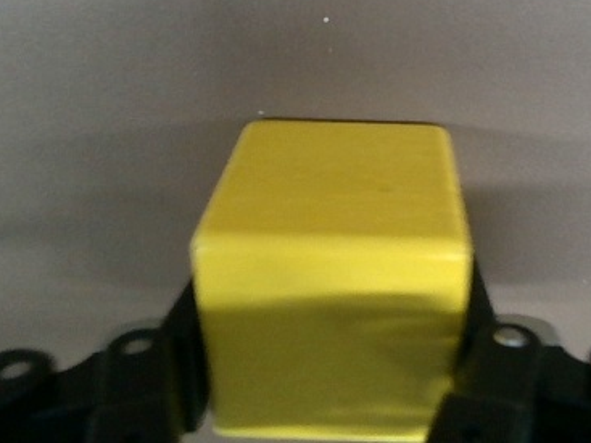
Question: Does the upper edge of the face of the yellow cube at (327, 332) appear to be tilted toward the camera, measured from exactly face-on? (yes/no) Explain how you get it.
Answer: Normal (right, down, forward): [-0.14, 0.56, -0.82]
Result: yes

